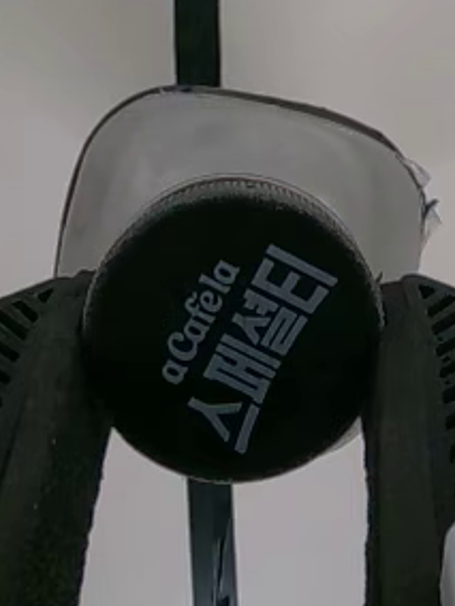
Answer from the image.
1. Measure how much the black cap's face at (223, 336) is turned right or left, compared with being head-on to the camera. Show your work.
Normal (right, down, forward): (-0.08, 0.31, -0.95)
Result: 5° left.
